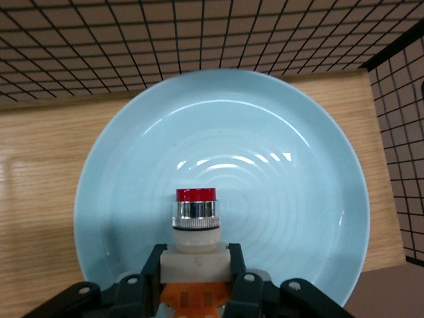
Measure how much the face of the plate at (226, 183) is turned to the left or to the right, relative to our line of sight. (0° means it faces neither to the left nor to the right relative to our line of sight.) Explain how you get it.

Normal (right, down, forward): (0.16, -0.11, -0.98)
Result: 13 deg right.

